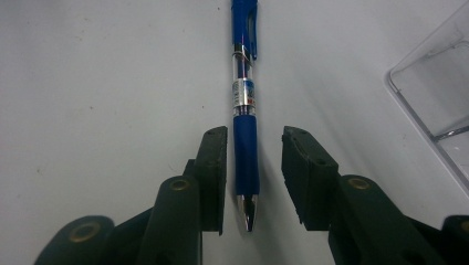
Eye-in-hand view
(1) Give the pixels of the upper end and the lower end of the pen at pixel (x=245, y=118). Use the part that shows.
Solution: (x=244, y=0) and (x=246, y=231)
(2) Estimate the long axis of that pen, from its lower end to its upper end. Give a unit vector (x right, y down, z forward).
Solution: (0.00, -0.96, 0.30)
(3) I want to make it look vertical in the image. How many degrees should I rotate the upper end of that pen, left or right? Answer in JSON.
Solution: {"turn": "right", "degrees": 1}
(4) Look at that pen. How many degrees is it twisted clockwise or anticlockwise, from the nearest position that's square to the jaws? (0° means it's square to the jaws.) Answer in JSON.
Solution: {"direction": "none", "degrees": 0}
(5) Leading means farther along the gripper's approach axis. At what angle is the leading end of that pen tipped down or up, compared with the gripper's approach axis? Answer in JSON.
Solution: {"direction": "up", "degrees": 55}
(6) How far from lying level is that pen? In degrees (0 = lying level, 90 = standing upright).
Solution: 0°
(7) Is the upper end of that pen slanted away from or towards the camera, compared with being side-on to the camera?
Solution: Away
